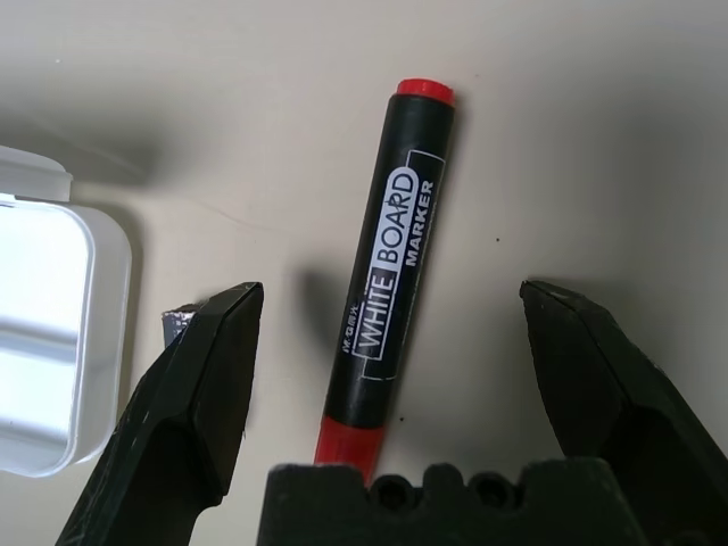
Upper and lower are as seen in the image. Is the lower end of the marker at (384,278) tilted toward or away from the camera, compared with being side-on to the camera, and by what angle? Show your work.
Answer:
Ends: lower (341,475); upper (427,80)
Axis, upper to lower (right, down, forward): x=-0.21, y=0.97, z=0.08
Result: 6° away
